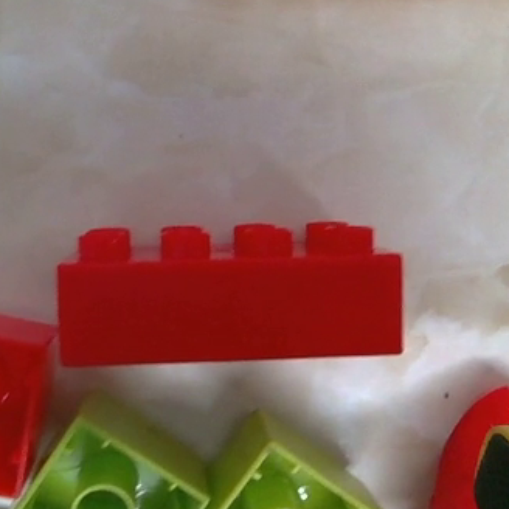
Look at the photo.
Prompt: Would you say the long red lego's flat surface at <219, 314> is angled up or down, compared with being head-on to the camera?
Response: Down

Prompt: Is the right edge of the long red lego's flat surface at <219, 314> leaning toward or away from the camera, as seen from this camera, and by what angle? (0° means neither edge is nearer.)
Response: 6 deg away from the camera

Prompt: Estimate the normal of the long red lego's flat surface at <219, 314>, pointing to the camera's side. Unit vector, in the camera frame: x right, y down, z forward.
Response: [0.16, 0.10, -0.98]

